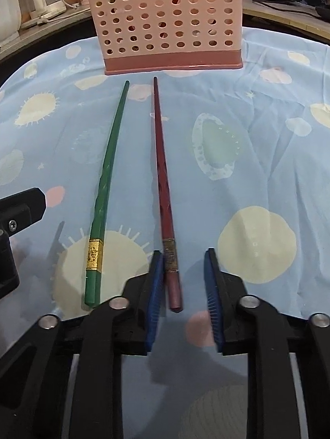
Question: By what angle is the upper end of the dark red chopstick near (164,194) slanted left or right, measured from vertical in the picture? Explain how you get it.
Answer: Ends: upper (154,77); lower (177,312)
Result: left by 5°

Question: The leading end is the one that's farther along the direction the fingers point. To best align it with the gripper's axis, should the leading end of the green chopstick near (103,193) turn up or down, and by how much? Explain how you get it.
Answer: Ends: upper (127,80); lower (91,307)
Axis, lower to upper (right, down, forward): (-0.03, -0.85, 0.52)
Fingers: (0.08, -0.33, 0.94)
Result: turn it down by 39°

